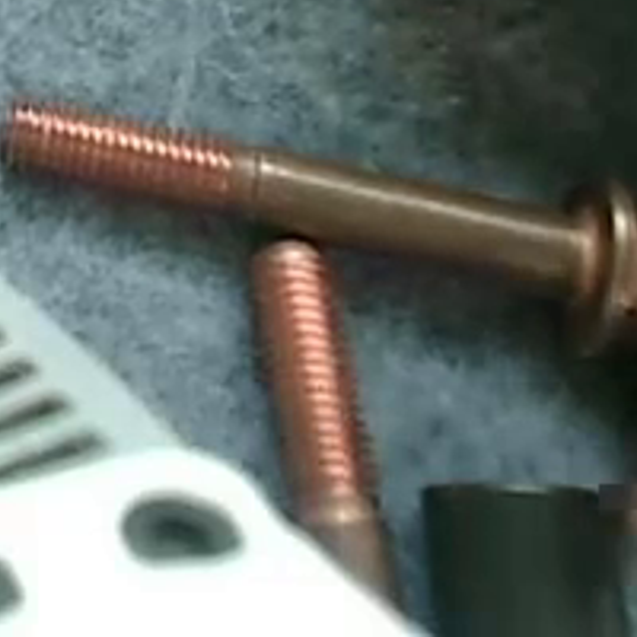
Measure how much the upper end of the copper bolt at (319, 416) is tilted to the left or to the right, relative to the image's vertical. 13 degrees to the left.
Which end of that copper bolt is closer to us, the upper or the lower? The lower end.
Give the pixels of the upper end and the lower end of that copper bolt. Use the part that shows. (278, 241) and (362, 606)
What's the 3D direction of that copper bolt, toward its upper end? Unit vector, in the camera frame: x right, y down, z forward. (-0.17, -0.96, 0.22)
